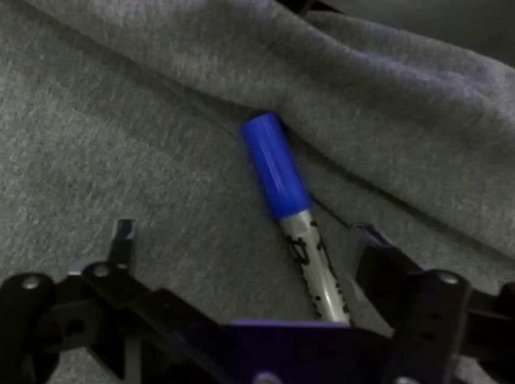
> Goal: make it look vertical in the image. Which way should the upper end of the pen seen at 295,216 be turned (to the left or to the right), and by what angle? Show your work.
Ends: upper 255,116; lower 339,325
Result: turn it right by 22°
